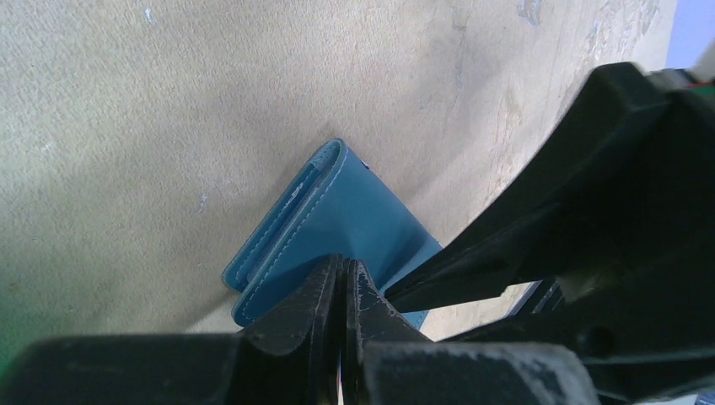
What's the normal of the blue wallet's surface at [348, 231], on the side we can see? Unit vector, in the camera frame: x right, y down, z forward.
[0.60, 0.18, -0.78]
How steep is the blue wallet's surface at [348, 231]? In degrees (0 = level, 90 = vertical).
5°
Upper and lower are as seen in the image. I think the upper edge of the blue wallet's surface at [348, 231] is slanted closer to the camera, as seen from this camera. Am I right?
yes
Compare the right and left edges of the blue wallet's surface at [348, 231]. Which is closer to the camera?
left
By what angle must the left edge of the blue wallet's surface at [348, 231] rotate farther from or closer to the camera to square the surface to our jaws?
turn it 37° farther from the camera
